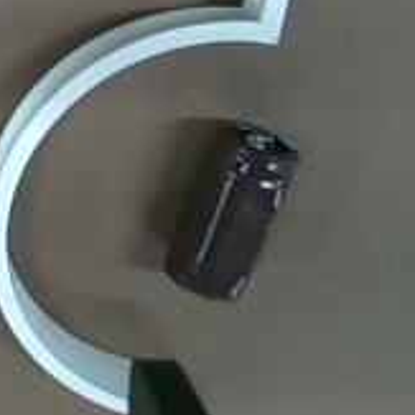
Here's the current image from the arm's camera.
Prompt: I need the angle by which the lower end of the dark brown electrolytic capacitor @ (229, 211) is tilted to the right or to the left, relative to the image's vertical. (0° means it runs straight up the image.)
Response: left by 23 deg

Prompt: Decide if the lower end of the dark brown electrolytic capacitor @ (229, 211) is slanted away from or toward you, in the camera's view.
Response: away

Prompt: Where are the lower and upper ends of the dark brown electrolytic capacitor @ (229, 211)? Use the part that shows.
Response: (194, 293) and (264, 130)

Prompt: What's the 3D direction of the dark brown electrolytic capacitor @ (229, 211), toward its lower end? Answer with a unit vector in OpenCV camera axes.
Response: (-0.37, 0.87, 0.33)

